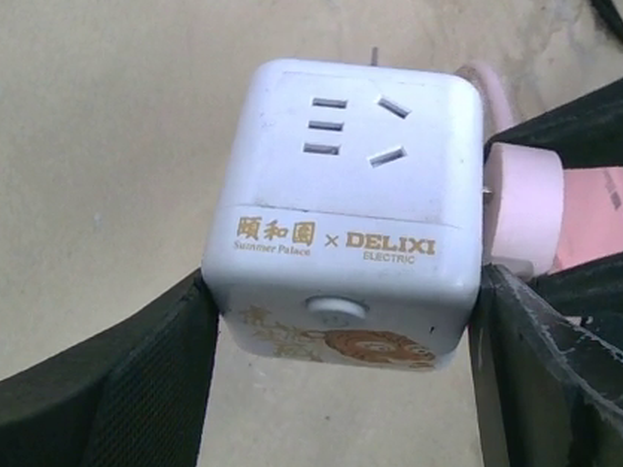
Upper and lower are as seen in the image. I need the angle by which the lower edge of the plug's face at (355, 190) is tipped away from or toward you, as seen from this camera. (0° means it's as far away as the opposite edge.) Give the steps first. Normal (right, down, forward): [-0.04, -0.46, -0.89]
Result: 31 degrees toward me
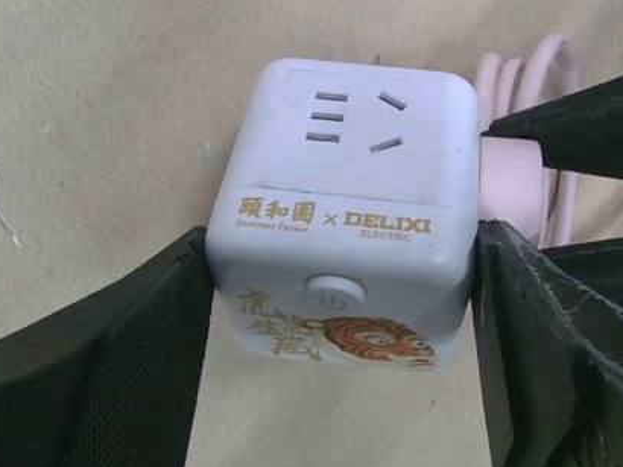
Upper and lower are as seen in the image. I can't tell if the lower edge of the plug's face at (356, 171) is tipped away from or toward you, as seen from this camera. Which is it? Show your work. Normal (right, down, forward): [-0.08, -0.50, -0.86]
Result: toward me
